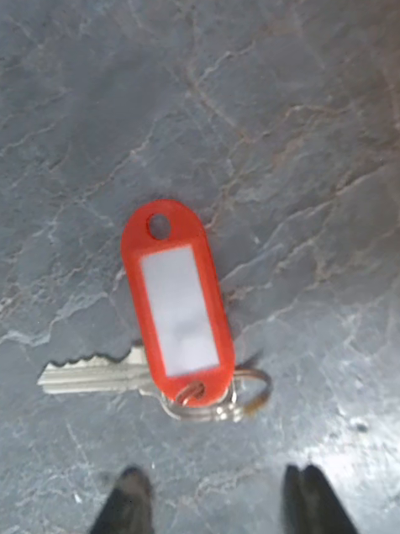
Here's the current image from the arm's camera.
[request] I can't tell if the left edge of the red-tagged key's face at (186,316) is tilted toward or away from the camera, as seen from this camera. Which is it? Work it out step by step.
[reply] Normal (right, down, forward): (-0.12, 0.24, -0.96)
Result: away
